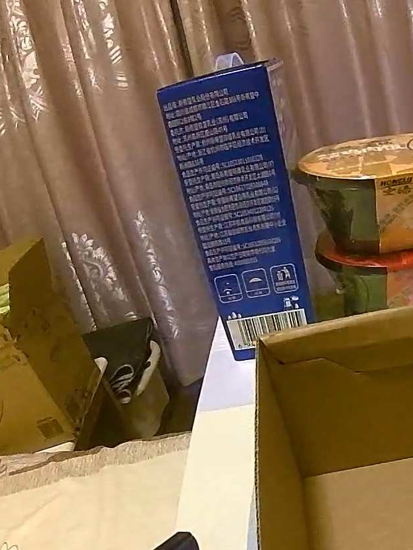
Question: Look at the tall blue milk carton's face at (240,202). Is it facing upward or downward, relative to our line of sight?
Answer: downward

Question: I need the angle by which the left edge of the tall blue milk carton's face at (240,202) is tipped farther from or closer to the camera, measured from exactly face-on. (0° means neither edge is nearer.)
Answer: farther from the camera by 8°

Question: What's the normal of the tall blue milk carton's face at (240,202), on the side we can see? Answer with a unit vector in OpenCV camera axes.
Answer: (-0.17, 0.45, -0.87)

